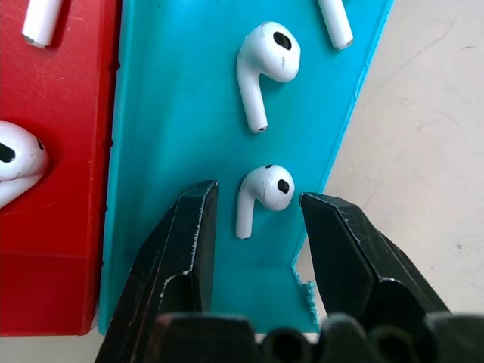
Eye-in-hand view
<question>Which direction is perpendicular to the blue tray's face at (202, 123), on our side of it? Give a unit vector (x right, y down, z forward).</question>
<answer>x=0.24, y=0.36, z=-0.90</answer>
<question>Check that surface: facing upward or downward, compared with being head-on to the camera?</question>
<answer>Down.</answer>
